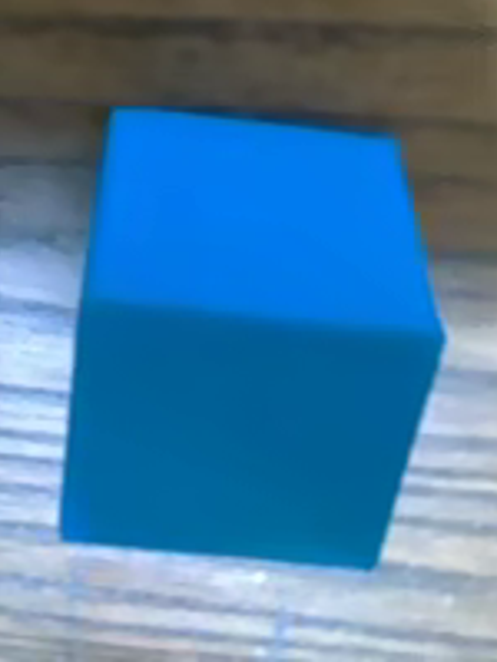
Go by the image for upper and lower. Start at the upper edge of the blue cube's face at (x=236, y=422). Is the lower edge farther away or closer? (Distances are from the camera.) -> farther away
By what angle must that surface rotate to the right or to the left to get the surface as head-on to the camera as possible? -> turn it 3 degrees to the left
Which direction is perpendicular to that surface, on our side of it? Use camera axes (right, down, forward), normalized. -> x=0.05, y=0.59, z=-0.81
